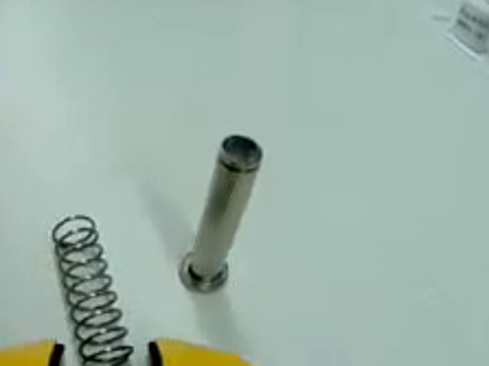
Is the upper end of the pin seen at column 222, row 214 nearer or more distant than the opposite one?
nearer

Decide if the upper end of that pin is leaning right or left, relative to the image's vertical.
right

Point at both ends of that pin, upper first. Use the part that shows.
column 246, row 136 and column 196, row 290

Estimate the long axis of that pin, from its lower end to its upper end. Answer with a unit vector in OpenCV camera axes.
[0.23, -0.69, -0.69]

